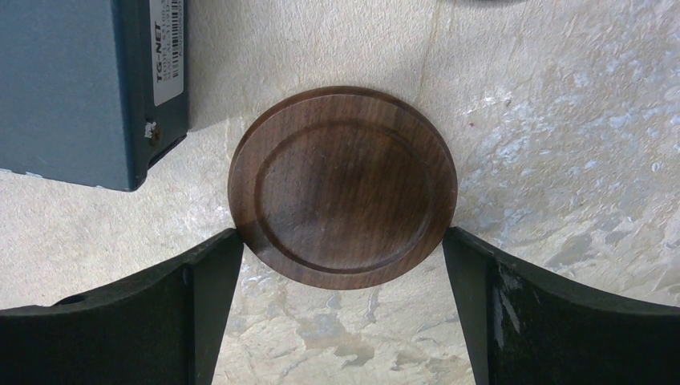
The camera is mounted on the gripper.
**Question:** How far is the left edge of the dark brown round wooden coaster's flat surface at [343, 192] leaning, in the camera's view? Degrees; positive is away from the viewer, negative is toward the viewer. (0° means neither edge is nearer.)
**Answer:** 1

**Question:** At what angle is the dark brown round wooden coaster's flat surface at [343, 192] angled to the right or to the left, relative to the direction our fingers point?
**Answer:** left by 1°

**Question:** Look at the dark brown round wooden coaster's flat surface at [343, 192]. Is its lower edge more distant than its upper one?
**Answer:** yep

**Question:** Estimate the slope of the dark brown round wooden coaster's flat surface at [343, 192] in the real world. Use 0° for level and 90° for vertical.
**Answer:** 3°

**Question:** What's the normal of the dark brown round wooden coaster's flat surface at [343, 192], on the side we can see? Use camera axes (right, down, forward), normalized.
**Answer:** x=-0.03, y=0.43, z=-0.90

